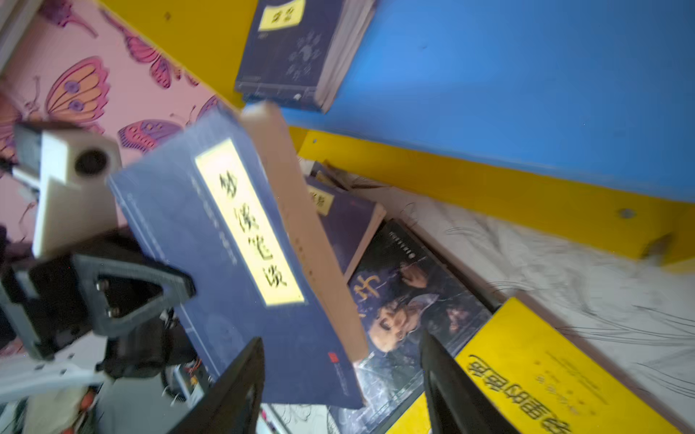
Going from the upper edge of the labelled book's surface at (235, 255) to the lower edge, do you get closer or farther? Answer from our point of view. farther
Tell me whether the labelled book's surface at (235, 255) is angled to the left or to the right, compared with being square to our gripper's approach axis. to the left
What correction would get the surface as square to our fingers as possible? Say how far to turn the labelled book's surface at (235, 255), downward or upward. turn it 5 degrees downward
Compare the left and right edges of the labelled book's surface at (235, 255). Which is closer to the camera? the right edge
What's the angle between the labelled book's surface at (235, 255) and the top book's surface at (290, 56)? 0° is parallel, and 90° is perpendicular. 31 degrees
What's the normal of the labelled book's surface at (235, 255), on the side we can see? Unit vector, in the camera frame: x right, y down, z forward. [-0.27, 0.37, -0.89]
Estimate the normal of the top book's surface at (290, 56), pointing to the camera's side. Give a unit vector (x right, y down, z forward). [-0.57, -0.07, -0.82]
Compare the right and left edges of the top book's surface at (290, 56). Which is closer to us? the right edge
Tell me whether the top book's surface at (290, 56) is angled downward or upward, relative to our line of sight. upward
